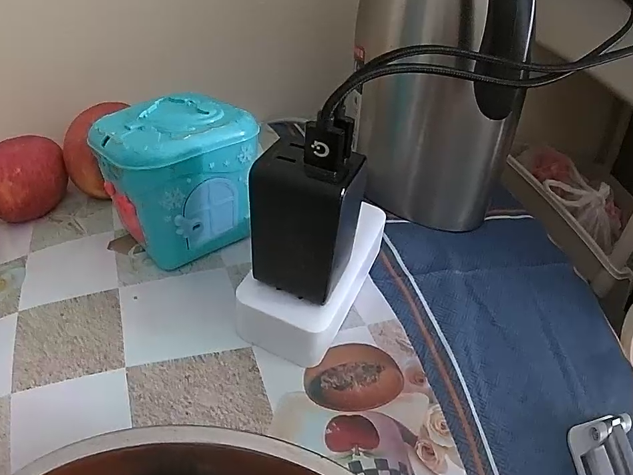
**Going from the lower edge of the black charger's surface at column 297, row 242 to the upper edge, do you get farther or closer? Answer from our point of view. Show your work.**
Normal (right, down, forward): (-0.32, 0.58, -0.75)
Result: Closer.

